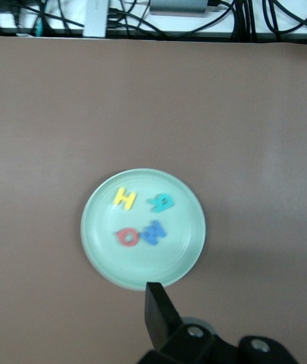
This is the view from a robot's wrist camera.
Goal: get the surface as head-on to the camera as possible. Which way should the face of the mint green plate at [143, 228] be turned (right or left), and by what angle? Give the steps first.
Normal (right, down, forward): x=0.10, y=-0.02, z=-0.99
Result: Turn it left by 4°.
